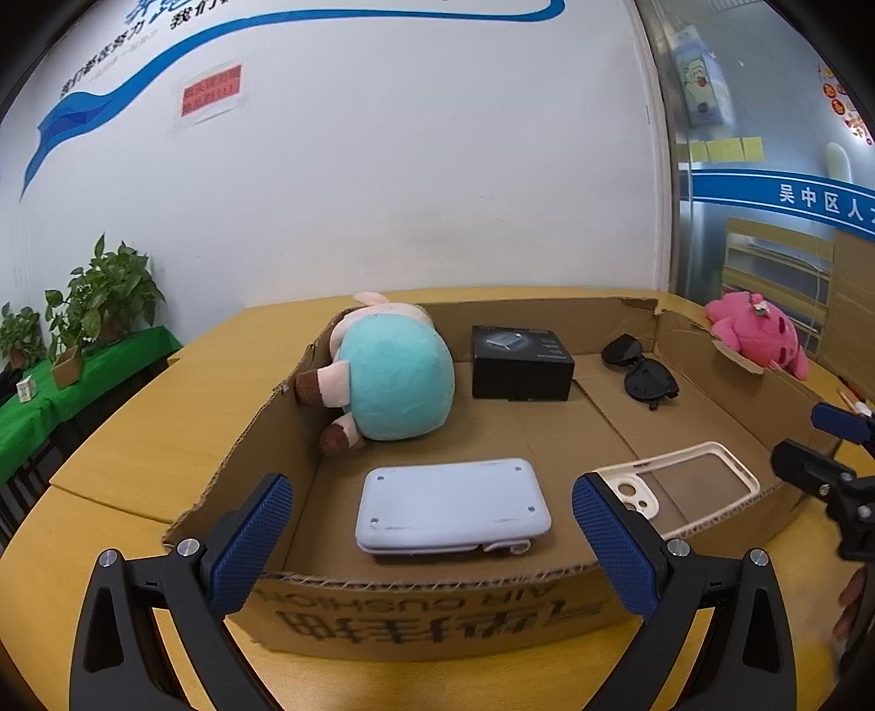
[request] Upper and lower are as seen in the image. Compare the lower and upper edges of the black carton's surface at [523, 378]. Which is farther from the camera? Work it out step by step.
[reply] Normal (right, down, forward): (-0.11, 0.35, -0.93)
Result: Lower.
